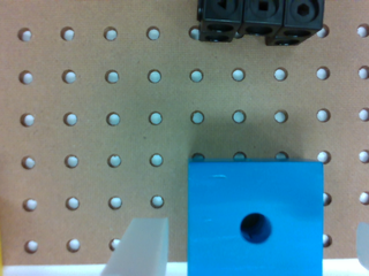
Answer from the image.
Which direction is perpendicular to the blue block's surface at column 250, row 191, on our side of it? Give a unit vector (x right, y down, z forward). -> (0.01, 0.02, -1.00)
